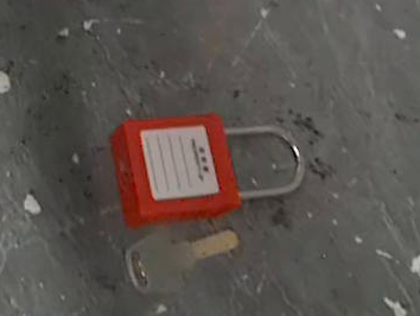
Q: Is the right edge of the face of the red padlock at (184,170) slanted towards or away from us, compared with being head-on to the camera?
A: away
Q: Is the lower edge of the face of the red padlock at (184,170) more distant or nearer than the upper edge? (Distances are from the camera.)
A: nearer
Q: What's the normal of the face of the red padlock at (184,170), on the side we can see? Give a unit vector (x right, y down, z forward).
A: [0.43, -0.29, -0.85]
